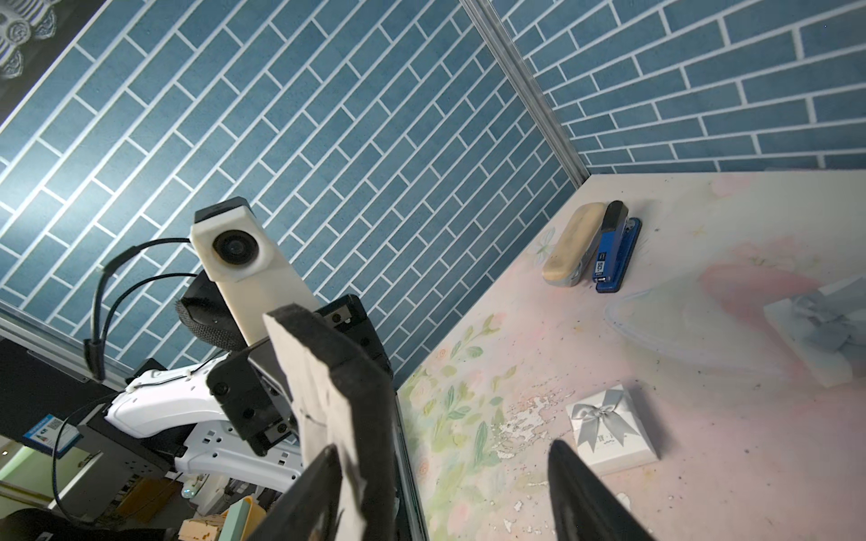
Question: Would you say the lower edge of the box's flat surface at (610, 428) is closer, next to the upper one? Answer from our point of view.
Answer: Yes.

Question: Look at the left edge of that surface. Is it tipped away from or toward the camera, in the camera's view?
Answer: Away.

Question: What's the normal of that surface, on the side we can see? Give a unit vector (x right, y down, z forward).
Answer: x=-0.69, y=-0.54, z=-0.48

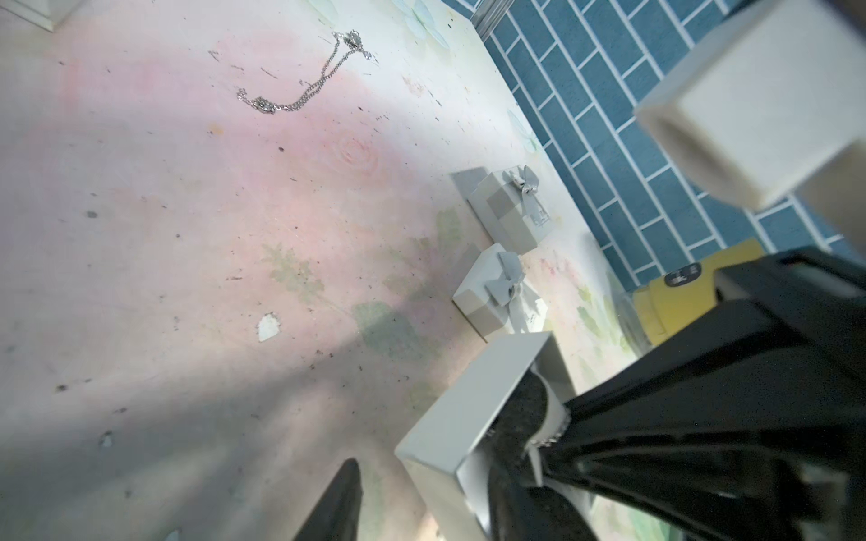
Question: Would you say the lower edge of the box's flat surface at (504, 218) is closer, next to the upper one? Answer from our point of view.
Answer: No.

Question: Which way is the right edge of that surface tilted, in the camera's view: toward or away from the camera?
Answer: Toward.

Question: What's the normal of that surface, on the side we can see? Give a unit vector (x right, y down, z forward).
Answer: x=-0.55, y=0.33, z=-0.77

